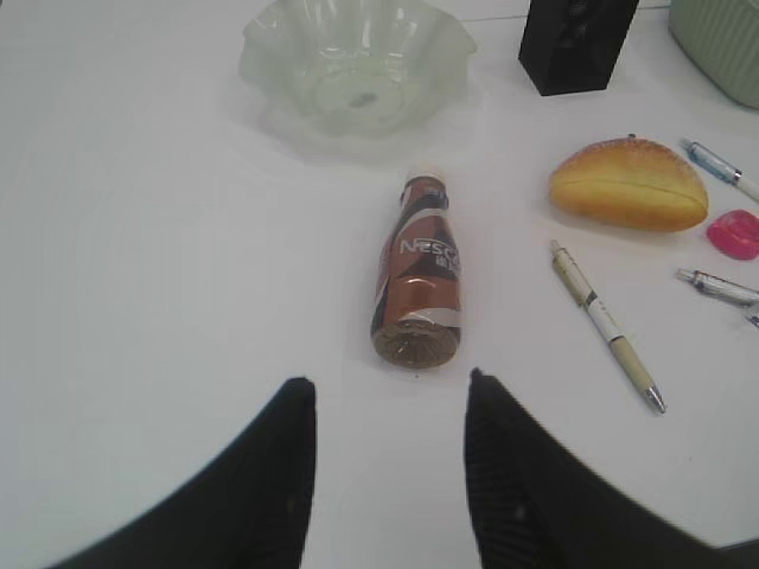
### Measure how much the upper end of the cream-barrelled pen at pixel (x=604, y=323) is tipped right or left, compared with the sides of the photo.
left by 34 deg

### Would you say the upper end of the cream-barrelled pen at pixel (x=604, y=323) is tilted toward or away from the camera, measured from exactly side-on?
away from the camera

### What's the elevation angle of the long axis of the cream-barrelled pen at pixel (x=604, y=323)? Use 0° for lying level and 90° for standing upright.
0 deg

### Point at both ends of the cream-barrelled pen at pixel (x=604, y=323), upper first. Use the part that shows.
(x=549, y=242) and (x=664, y=412)

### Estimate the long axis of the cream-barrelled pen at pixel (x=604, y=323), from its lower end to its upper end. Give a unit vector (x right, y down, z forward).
[-0.31, -0.77, 0.56]

